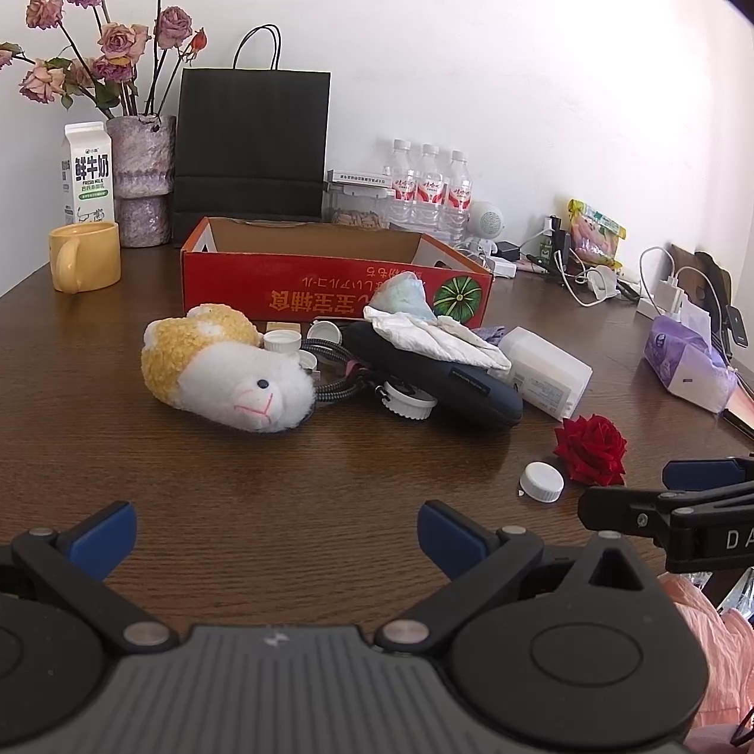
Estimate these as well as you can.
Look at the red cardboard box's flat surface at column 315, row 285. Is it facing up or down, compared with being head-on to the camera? down
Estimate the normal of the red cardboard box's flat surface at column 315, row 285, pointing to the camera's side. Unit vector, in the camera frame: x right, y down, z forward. (0.23, 0.52, -0.82)
